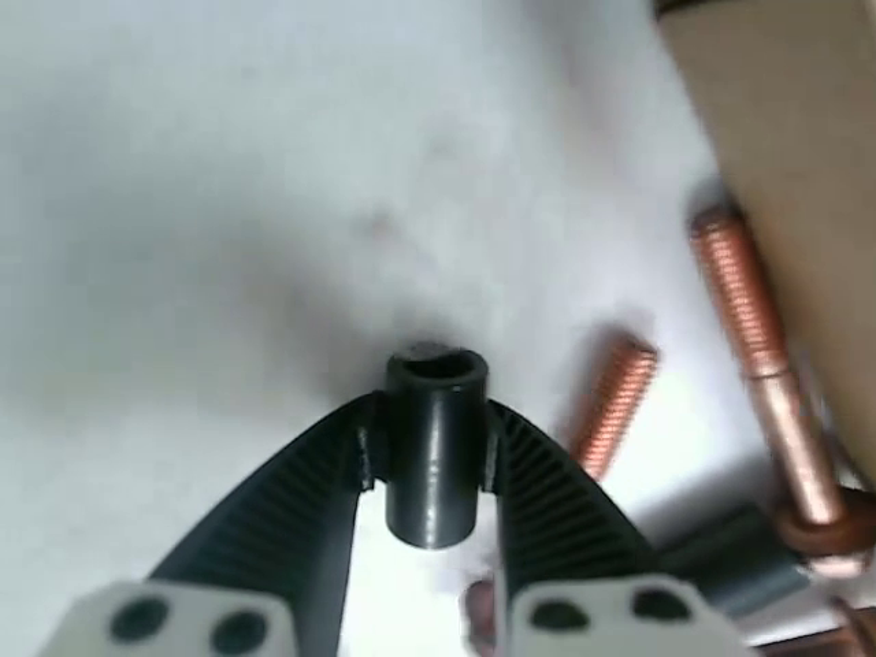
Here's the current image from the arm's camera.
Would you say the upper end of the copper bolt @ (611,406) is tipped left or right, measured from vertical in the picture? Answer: Right.
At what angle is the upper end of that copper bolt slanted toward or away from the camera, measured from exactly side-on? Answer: 24° toward the camera.
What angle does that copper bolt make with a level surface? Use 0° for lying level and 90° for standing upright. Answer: 1°.
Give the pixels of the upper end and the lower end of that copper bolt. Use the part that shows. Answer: (640,340) and (582,473)
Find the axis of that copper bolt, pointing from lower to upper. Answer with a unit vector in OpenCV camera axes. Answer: (0.26, -0.89, -0.38)
